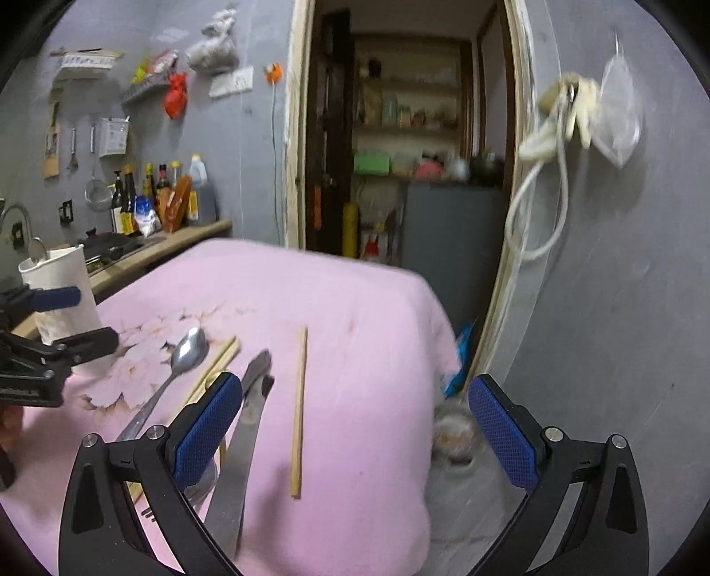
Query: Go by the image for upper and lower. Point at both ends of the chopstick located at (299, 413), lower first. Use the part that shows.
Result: (295, 499) and (306, 326)
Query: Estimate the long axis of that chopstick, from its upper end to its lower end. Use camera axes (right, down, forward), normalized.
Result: (0.10, 0.40, -0.91)
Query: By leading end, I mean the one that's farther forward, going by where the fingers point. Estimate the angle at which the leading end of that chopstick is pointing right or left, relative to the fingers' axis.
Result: Left by 5°
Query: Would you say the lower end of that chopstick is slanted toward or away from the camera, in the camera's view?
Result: Toward
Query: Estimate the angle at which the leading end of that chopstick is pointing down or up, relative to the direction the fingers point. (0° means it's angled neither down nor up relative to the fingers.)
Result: Up by 10°
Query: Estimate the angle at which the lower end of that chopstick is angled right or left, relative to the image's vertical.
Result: Left by 4°
